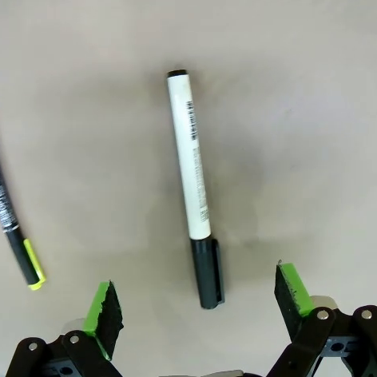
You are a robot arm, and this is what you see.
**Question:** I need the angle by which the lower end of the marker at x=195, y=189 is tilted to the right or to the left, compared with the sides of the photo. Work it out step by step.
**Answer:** Ends: lower x=212, y=308; upper x=176, y=70
Result: right by 8°

